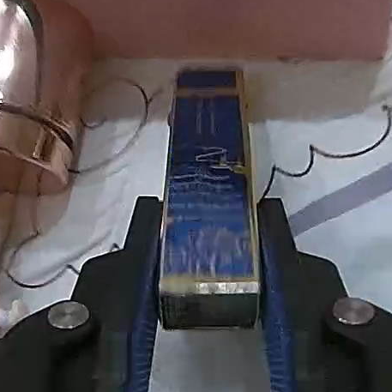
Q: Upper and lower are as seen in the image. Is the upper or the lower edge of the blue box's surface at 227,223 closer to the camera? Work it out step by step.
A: Normal (right, down, forward): [-0.02, -0.68, -0.74]
Result: Lower.
